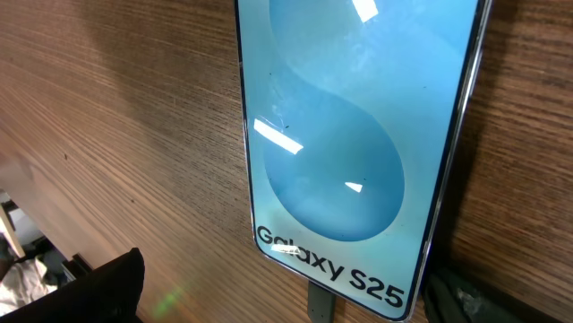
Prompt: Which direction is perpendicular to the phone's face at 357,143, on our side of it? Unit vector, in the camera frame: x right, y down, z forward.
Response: [-0.53, 0.36, -0.77]

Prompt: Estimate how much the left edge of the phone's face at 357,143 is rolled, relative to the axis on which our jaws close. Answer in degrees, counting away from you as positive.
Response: 32

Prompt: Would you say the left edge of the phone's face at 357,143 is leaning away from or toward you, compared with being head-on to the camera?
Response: Away from me

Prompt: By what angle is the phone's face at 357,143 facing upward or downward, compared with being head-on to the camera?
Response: Downward by 19 degrees

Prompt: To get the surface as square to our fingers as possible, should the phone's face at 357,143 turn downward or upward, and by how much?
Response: 0 degrees

